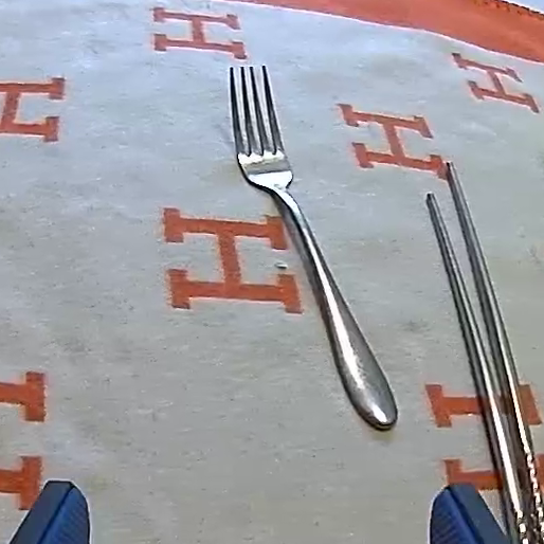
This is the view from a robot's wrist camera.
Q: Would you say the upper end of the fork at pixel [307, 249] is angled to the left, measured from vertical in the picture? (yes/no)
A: Yes.
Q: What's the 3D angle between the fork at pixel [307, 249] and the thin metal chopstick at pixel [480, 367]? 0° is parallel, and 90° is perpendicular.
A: 13 deg.
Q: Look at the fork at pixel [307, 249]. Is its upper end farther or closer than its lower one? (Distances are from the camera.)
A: Farther.
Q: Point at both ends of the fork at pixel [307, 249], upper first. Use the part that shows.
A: [226, 70] and [384, 430]
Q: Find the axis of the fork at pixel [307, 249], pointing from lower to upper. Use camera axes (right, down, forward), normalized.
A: x=-0.31, y=-0.79, z=0.52
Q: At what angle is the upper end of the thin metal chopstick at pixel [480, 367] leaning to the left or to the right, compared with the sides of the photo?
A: 15 deg to the left.
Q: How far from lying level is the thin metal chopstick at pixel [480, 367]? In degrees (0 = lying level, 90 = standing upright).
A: 0 deg.
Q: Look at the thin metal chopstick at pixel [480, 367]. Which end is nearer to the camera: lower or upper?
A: The lower end.
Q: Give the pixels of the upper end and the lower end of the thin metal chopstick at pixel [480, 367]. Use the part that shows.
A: [428, 194] and [520, 543]
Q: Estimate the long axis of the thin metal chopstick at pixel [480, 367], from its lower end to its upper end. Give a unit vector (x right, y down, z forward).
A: x=-0.10, y=-0.80, z=0.59
